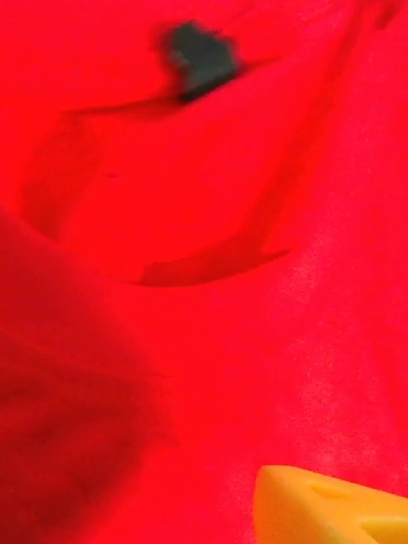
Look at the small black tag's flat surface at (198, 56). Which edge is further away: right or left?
the right edge
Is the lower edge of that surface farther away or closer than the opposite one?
closer
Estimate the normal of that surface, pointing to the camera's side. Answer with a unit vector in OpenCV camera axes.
[0.58, -0.13, -0.81]
